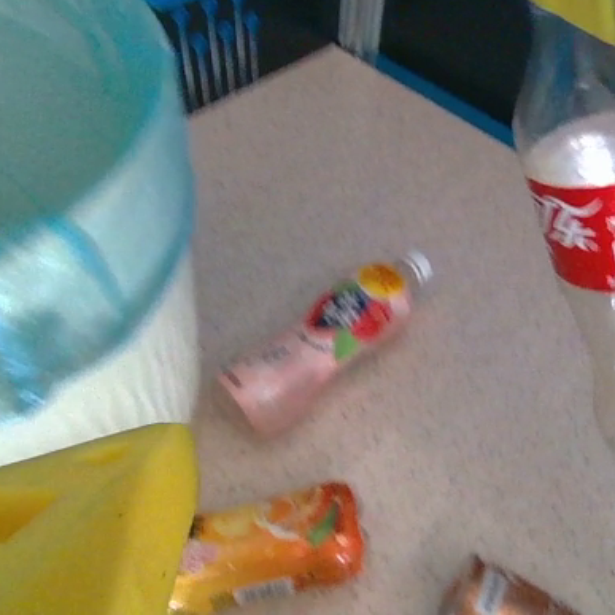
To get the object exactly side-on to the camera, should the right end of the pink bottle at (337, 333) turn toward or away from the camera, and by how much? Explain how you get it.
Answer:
Ends: right (424, 256); left (244, 416)
Axis, left to right (right, down, forward): x=0.72, y=-0.60, z=0.35
Result: turn it toward the camera by 22 deg
